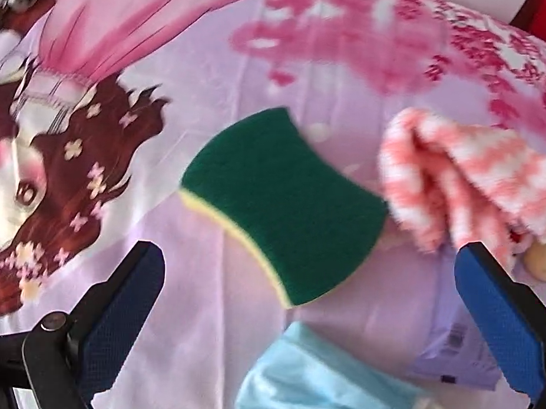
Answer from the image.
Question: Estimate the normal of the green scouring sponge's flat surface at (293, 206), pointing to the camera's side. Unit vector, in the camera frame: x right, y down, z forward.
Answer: (0.11, -0.34, -0.93)

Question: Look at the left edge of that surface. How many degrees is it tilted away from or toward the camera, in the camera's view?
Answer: Toward by 10 deg

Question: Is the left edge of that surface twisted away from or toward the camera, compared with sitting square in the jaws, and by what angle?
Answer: Toward by 10 deg

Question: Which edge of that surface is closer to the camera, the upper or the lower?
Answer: Lower

